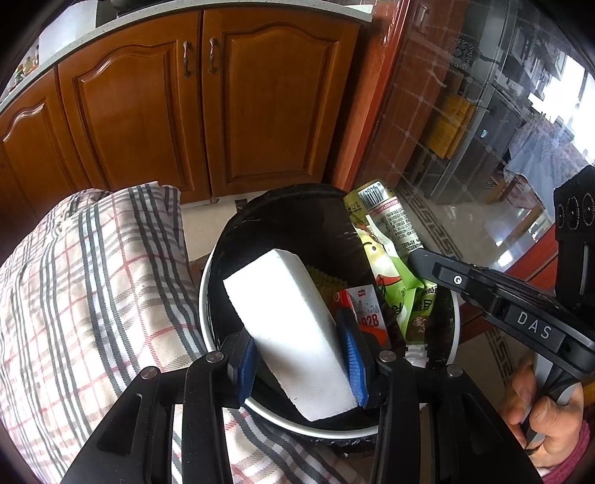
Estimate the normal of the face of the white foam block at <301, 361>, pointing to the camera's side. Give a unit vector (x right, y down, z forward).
(-0.24, -0.01, -0.97)
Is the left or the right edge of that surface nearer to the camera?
the right edge
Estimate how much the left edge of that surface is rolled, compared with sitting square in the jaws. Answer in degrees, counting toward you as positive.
-14
